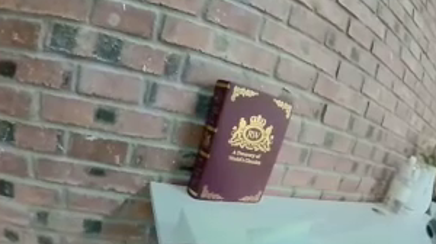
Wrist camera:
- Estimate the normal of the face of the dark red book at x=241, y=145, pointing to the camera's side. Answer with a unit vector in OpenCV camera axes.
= (0.43, 0.21, -0.88)
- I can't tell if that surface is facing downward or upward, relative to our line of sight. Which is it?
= down
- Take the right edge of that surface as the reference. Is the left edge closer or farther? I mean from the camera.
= closer
